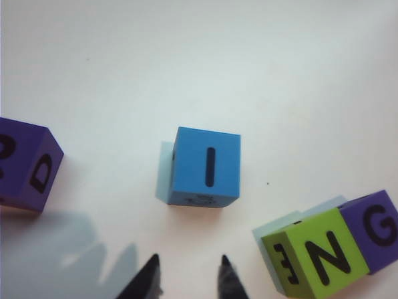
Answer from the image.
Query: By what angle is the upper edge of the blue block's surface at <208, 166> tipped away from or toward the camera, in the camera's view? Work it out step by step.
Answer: Normal (right, down, forward): (0.17, -0.36, -0.92)
Result: Away by 18 deg.
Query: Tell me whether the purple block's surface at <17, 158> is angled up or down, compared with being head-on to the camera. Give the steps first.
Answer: Normal (right, down, forward): (0.18, -0.36, -0.91)
Result: Up.
